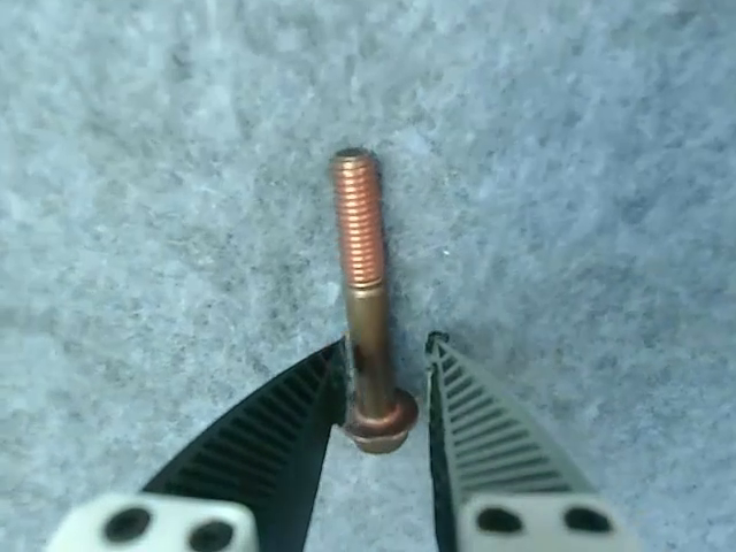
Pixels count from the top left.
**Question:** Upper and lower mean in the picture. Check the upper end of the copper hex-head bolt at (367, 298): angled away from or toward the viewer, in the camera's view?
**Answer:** toward

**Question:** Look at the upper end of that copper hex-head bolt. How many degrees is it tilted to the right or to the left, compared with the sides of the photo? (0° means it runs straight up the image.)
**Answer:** 7° left

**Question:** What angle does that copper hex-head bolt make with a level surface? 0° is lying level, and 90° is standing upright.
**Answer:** 7°

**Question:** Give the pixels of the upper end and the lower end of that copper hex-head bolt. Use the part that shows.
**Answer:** (349, 148) and (385, 452)

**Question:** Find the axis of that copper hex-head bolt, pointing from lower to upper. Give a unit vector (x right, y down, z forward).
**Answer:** x=-0.10, y=-0.91, z=-0.41

